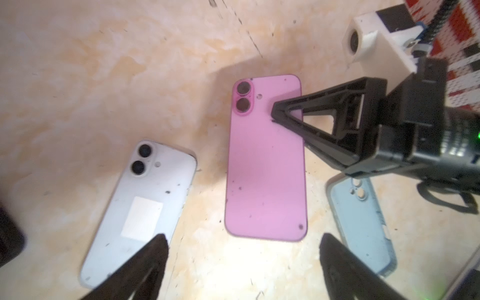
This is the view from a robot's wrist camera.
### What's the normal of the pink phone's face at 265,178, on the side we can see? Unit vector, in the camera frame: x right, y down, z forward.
[-0.18, -0.24, -0.95]

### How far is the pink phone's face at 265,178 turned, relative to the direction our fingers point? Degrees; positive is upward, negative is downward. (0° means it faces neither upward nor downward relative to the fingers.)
41

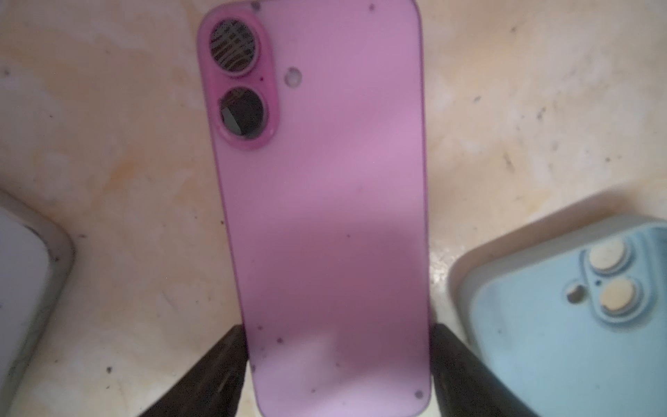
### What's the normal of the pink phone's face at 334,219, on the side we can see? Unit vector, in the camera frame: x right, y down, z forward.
[-0.03, 0.17, -0.98]

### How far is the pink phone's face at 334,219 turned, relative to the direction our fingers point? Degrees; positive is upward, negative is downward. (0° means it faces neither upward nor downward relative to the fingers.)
17

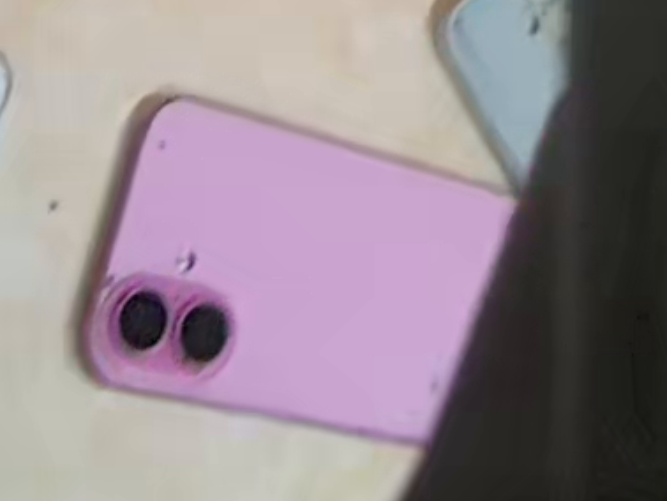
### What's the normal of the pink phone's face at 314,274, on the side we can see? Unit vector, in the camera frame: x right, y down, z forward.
[0.46, -0.22, -0.86]

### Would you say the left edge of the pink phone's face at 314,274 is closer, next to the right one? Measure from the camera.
yes

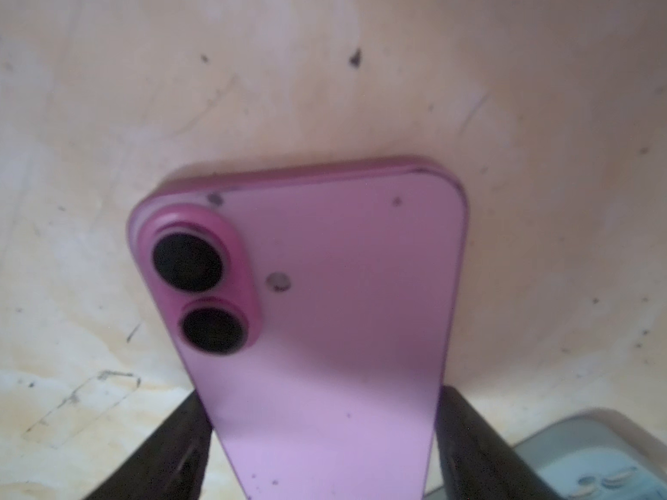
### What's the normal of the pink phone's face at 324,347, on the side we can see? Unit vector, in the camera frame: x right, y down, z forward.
[0.07, 0.52, -0.85]

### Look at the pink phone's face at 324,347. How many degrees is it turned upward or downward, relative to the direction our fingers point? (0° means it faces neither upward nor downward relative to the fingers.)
3° down

